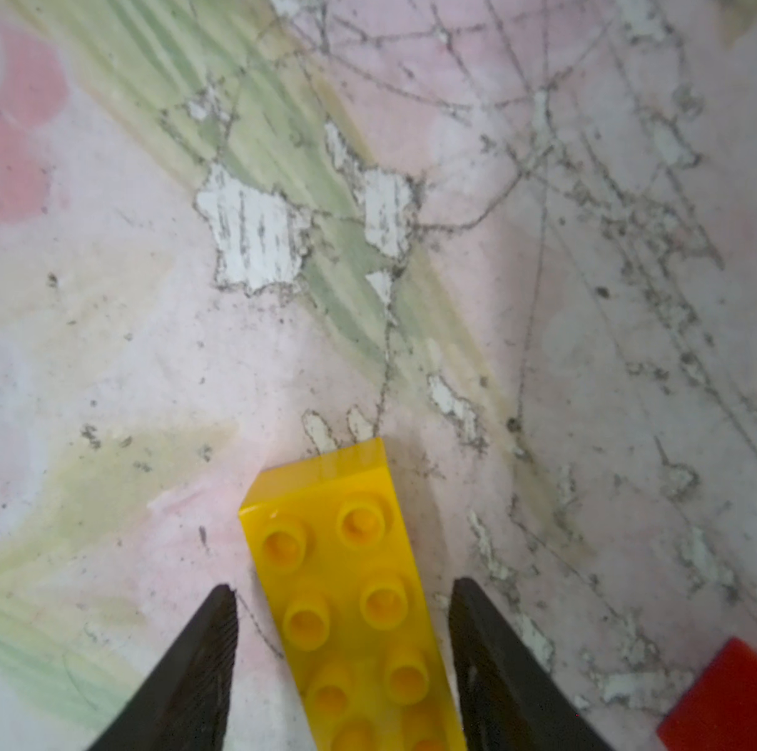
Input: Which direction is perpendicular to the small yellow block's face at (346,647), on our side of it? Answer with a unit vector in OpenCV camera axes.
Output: [0.07, 0.15, -0.99]
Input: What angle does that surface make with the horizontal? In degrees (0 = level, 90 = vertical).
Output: 2 deg.
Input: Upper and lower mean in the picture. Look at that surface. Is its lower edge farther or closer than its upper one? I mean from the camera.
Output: Farther.
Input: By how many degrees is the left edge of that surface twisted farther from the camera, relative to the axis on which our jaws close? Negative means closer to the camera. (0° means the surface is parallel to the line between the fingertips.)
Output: 1
